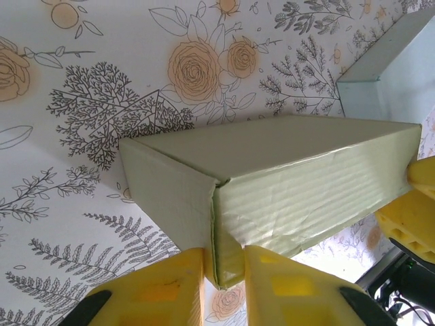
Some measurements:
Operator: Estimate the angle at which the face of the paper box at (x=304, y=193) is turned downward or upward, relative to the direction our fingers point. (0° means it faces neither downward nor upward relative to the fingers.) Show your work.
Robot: Normal (right, down, forward): x=0.54, y=0.23, z=-0.81
Fingers: x=0.01, y=-0.43, z=0.90
Result: Up by 9 degrees.
